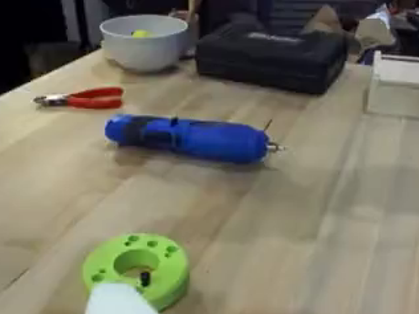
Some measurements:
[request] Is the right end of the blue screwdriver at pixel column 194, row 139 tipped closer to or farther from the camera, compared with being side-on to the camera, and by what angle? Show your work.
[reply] Ends: right column 281, row 151; left column 105, row 126
Axis, left to right (right, down, forward): [0.95, 0.14, -0.30]
Result: 20 degrees closer.
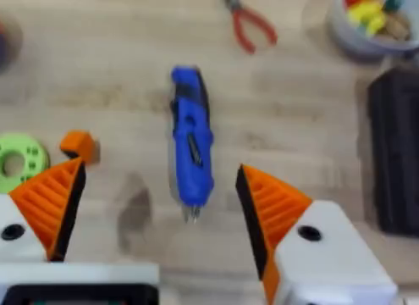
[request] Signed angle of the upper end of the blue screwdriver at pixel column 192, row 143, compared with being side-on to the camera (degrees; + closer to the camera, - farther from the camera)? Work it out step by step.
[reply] Ends: upper column 188, row 65; lower column 196, row 221
Axis, lower to upper (right, down, forward): [-0.06, -0.95, 0.32]
Result: -21
